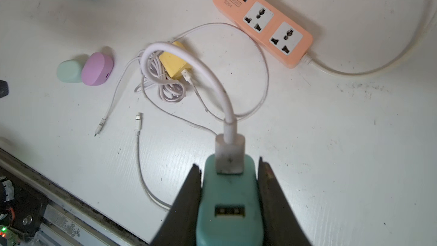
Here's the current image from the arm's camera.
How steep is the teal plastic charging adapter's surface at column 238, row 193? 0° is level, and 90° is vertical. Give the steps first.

Normal (right, down, forward): (0.00, -0.81, -0.59)
Up: (-0.28, 0.08, -0.96)
Result: 60°.

